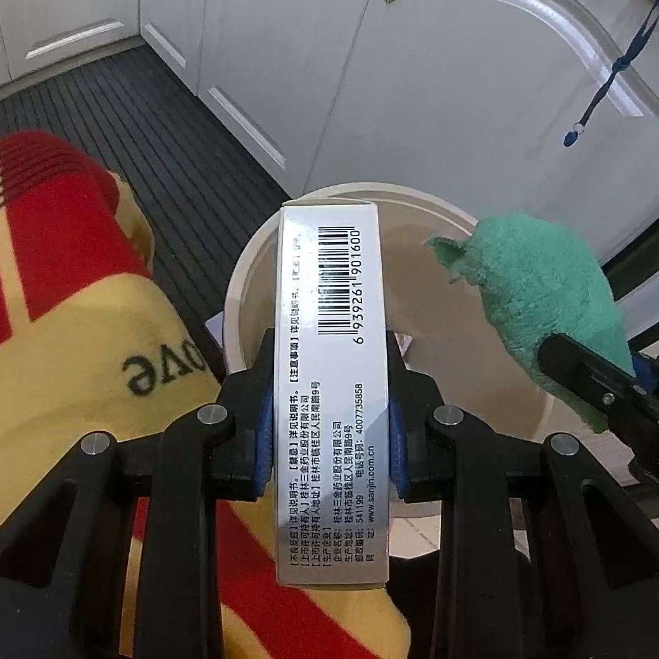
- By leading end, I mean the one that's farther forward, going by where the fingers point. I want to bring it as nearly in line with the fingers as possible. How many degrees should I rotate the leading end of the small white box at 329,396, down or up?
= turn it down by 55°
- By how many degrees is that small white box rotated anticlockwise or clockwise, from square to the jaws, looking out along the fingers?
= anticlockwise by 1°
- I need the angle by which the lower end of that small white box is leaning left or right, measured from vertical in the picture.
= 0°
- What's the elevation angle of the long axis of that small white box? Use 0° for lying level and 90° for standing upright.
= 14°
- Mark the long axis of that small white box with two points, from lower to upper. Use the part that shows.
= 331,587 and 328,200
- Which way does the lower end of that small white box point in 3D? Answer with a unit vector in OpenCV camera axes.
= (0.01, 0.99, -0.15)
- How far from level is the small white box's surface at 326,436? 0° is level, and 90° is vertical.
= 20°
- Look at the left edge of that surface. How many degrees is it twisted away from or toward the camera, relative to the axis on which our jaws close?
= toward by 1°
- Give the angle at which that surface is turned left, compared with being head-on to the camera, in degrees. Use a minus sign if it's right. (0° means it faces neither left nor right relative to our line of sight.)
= -1
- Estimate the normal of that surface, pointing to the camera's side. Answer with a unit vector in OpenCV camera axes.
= (0.03, -0.15, -0.99)
